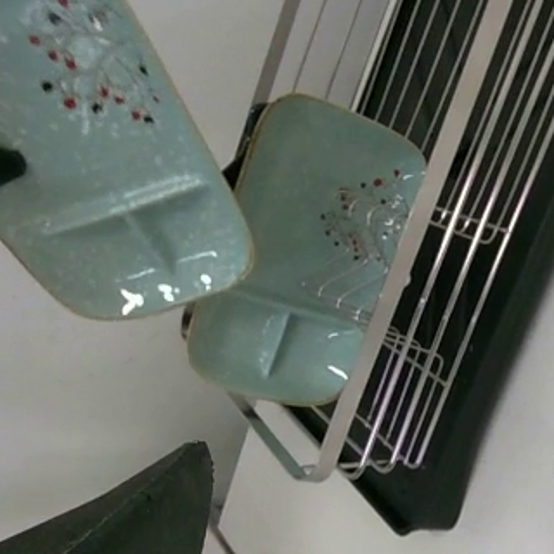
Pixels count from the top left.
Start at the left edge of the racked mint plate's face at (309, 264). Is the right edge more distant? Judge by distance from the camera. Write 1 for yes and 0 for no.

1

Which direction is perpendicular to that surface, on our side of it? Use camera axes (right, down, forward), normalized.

(0.16, -0.02, -0.99)

